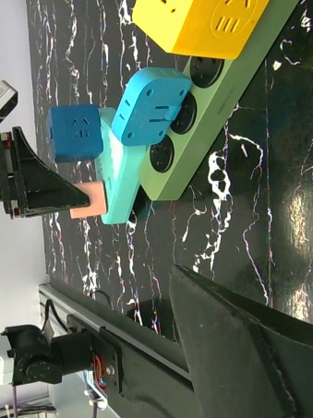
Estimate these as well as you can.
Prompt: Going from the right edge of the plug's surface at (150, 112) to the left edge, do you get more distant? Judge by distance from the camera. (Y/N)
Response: N

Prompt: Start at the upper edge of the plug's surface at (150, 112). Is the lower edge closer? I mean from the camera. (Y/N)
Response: N

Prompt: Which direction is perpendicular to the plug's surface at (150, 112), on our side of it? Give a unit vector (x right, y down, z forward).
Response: x=0.56, y=0.71, z=-0.44

